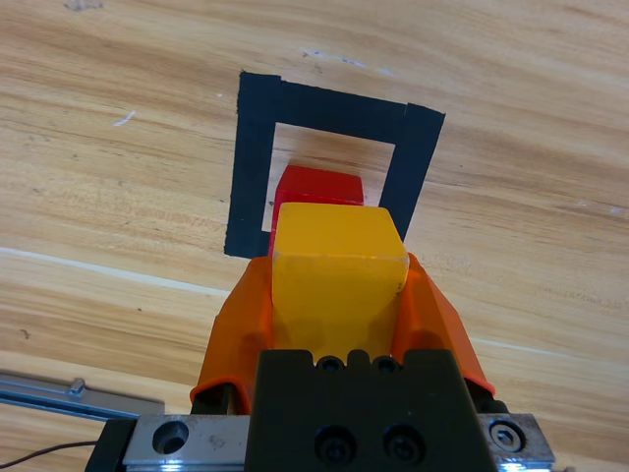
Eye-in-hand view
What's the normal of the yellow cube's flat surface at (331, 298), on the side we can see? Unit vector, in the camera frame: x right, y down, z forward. (0.04, 0.41, -0.91)
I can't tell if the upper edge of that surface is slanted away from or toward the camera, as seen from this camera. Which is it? Toward
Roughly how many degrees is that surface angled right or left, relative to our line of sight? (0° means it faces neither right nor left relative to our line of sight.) 5 degrees right
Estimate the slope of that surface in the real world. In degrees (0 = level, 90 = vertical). 6 degrees
